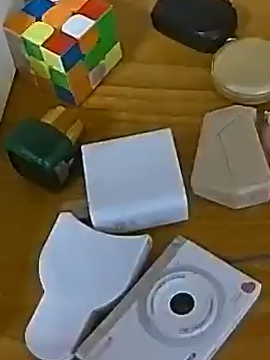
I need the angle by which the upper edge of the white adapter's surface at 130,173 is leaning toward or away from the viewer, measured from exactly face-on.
away by 28 degrees
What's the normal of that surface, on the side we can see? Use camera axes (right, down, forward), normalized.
x=-0.11, y=-0.46, z=-0.88
